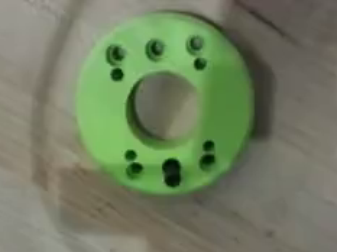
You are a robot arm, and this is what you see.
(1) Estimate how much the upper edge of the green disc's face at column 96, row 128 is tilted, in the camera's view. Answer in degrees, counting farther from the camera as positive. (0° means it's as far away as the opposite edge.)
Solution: -13
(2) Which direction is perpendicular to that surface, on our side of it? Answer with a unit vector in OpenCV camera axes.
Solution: x=-0.04, y=0.22, z=-0.98
